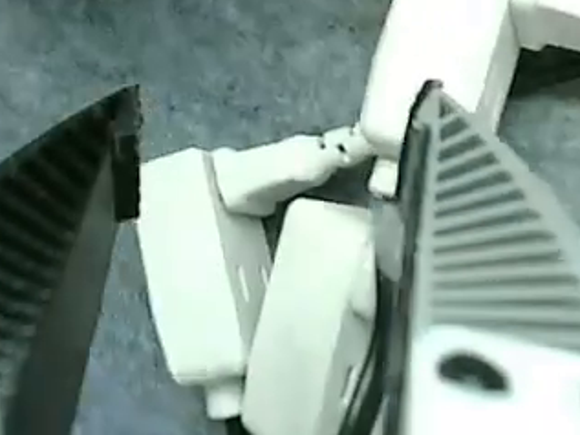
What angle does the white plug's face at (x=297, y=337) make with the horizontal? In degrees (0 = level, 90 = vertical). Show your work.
Normal (right, down, forward): x=-0.49, y=-0.01, z=-0.87
Up: x=-0.42, y=0.01, z=-0.91
Result: 5°

